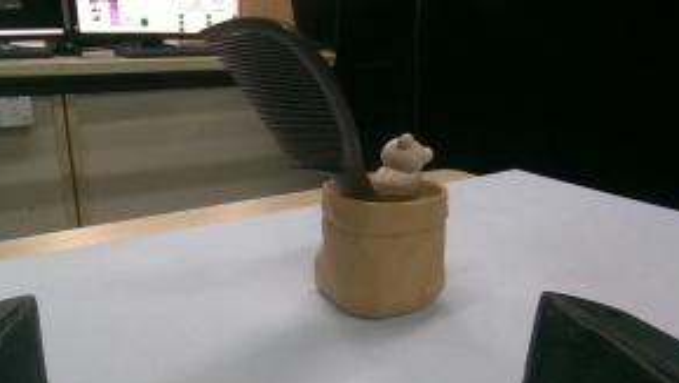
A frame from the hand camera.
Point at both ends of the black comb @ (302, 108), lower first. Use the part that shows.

(370, 201) and (228, 7)

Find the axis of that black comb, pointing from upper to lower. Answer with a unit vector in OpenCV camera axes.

(0.45, 0.57, 0.69)

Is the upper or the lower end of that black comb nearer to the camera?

Upper.

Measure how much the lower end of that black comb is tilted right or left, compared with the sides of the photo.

36° right.

